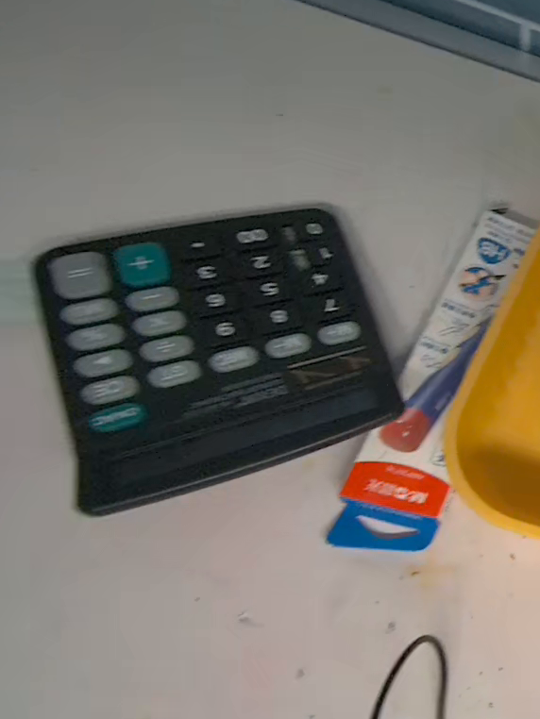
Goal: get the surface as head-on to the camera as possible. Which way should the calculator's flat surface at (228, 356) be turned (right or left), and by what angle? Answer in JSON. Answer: {"turn": "right", "degrees": 17}
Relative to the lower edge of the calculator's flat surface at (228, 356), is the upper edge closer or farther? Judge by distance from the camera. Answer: Farther
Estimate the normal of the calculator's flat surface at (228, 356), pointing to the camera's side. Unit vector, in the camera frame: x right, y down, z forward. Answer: (-0.24, -0.45, -0.86)
